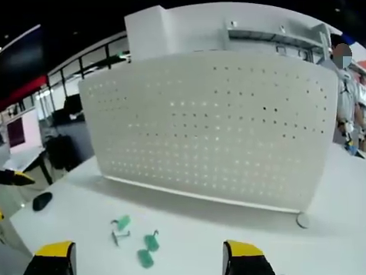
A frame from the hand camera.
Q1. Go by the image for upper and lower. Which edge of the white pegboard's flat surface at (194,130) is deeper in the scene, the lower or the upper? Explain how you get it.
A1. Normal (right, down, forward): x=-0.31, y=0.33, z=-0.89
Result: Lower

